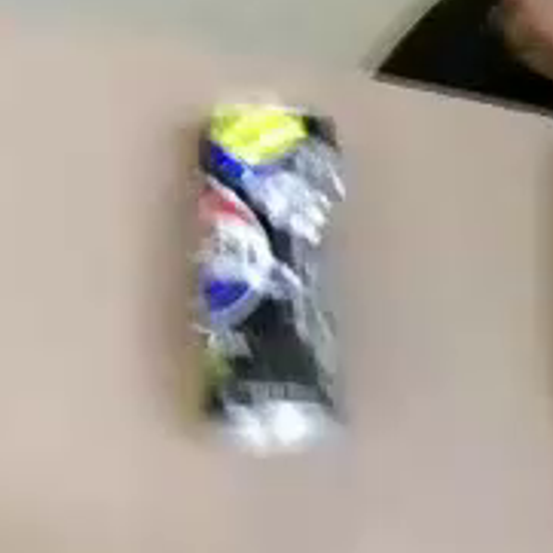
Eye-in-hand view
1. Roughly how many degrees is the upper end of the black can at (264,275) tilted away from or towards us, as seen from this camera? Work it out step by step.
Ends: upper (268,99); lower (268,451)
Axis, lower to upper (right, down, forward): x=-0.01, y=-0.98, z=0.22
Result: Away from us by 13 deg
